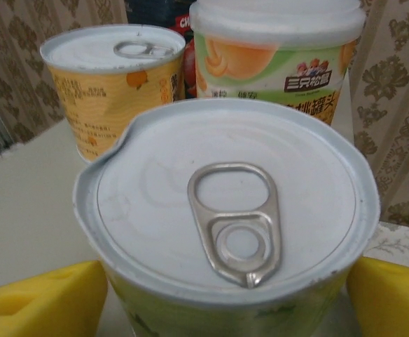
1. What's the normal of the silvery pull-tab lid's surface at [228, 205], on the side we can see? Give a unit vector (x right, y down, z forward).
[-0.04, -0.78, -0.62]
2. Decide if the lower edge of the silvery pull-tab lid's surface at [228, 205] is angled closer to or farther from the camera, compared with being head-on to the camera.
closer
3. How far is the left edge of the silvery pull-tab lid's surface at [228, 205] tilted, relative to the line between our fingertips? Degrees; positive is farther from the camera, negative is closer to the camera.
-1
